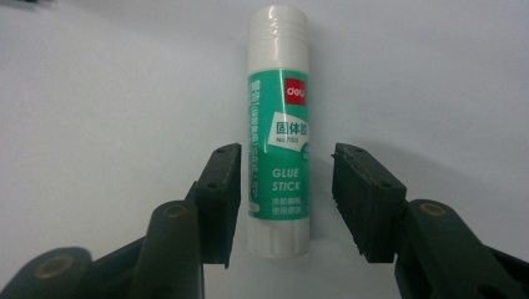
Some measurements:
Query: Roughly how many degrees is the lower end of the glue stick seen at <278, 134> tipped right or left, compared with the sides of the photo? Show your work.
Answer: Ends: lower <280, 257>; upper <275, 5>
Result: right by 1 degree
